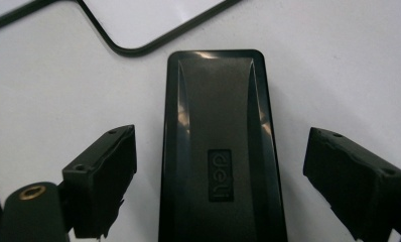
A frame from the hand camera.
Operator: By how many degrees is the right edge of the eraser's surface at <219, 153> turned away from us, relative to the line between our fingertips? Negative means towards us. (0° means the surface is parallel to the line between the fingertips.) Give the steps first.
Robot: Normal (right, down, forward): (-0.03, -0.34, -0.94)
Line between the fingertips: (1.00, 0.01, 0.02)
Result: -3
